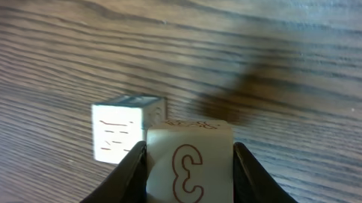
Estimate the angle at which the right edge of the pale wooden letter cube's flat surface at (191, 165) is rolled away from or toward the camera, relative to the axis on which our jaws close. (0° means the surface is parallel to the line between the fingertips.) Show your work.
Normal (right, down, forward): x=-0.04, y=0.04, z=-1.00
Line between the fingertips: x=1.00, y=0.01, z=-0.04
Result: 0°.

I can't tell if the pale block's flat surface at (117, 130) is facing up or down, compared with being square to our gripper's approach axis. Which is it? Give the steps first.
Normal (right, down, forward): x=-0.33, y=0.21, z=-0.92
Fingers: x=0.04, y=-0.54, z=0.84
Result: Up.

